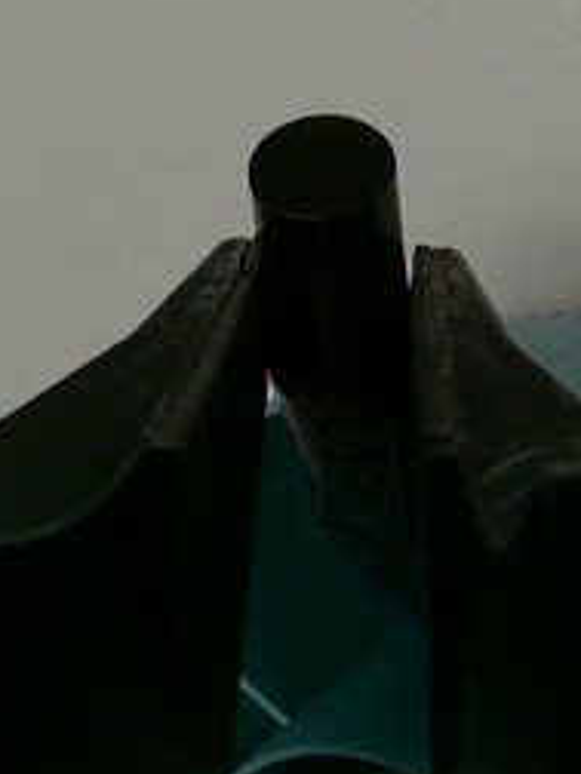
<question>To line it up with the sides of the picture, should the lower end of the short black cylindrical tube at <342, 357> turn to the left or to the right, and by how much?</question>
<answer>Turn it left by 7°</answer>
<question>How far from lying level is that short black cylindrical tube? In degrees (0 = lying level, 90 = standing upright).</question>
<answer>32°</answer>
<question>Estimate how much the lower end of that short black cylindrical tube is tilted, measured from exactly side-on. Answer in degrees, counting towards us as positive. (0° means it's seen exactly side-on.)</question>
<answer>-49</answer>
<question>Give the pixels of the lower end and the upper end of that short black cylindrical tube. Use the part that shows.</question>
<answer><376, 612> and <311, 117></answer>
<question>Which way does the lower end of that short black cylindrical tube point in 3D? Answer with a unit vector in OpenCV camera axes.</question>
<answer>[0.12, 0.67, 0.73]</answer>
